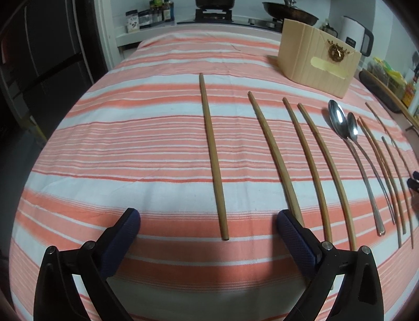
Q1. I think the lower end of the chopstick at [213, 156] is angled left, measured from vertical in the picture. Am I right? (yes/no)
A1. No

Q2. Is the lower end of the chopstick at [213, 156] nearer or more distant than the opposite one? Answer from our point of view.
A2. Nearer

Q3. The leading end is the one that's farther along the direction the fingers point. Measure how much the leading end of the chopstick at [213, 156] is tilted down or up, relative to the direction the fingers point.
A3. 40° up

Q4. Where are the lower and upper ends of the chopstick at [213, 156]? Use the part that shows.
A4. [226, 240] and [200, 73]

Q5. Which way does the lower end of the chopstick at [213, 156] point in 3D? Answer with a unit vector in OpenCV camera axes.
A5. (0.11, 0.80, -0.58)

